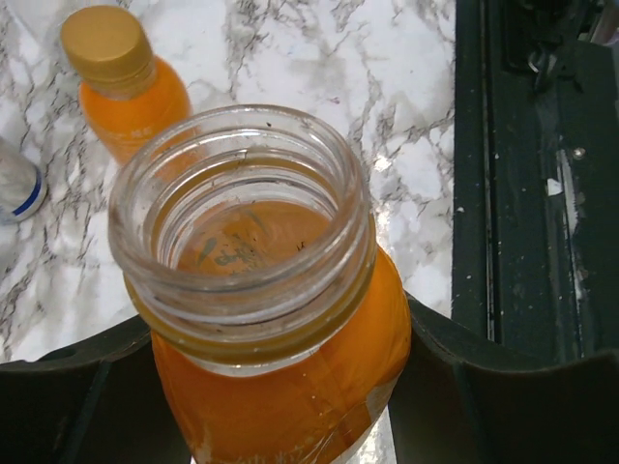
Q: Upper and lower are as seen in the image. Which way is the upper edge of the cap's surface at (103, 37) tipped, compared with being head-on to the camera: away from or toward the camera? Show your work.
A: Normal (right, down, forward): [0.13, -0.31, -0.94]
Result: away
